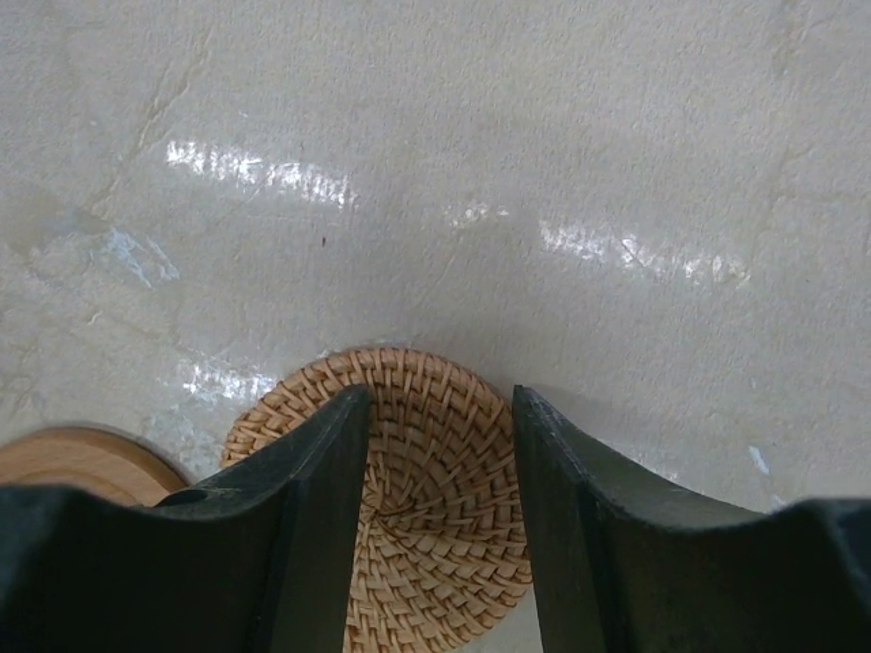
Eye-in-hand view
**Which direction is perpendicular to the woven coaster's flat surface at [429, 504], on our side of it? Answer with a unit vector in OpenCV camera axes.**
x=-0.08, y=0.12, z=-0.99

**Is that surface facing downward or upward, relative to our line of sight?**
downward

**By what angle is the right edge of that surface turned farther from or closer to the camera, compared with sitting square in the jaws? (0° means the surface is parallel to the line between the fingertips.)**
closer to the camera by 4 degrees

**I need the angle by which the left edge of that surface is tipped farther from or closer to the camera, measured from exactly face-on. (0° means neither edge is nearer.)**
farther from the camera by 6 degrees

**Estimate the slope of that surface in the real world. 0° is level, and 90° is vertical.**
1 degree

